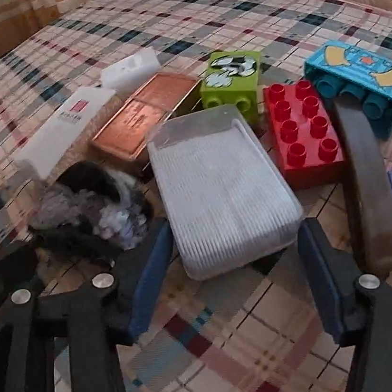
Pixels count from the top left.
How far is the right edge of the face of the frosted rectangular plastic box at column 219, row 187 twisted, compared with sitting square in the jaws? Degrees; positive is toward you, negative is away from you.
5
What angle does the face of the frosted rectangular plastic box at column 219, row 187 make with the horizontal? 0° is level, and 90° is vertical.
3 degrees
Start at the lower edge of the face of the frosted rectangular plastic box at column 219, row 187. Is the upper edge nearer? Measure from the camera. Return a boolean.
false
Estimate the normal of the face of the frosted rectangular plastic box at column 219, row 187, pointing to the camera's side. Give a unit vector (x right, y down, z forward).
(-0.19, -0.53, -0.82)
